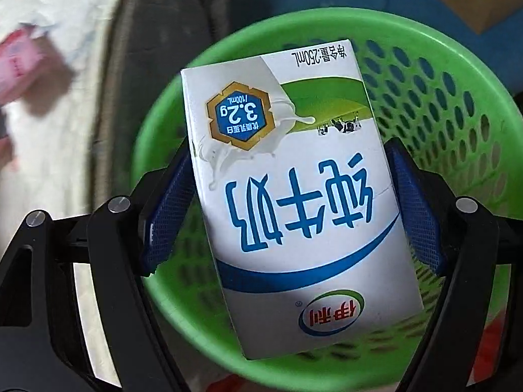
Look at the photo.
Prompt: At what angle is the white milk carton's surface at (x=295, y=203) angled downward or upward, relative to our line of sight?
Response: Up by 1°

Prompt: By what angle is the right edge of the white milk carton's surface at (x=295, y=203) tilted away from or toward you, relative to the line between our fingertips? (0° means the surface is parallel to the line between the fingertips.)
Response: Away by 4°

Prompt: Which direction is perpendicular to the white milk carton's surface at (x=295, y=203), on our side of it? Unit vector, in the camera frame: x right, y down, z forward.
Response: (-0.02, -0.05, -1.00)

